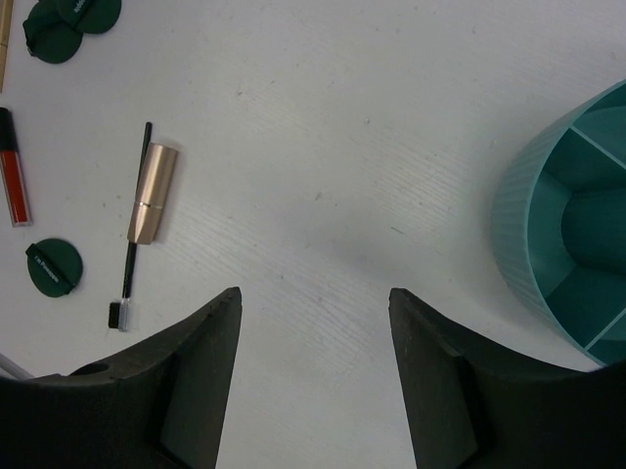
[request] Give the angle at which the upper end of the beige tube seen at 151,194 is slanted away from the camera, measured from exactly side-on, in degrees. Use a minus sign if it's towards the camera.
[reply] -4
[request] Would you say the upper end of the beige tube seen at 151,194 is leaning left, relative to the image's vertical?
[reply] Nope
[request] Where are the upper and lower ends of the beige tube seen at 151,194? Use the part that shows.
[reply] 162,145 and 140,244
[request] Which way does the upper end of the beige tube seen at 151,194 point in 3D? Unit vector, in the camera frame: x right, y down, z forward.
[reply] (0.25, -0.97, -0.07)
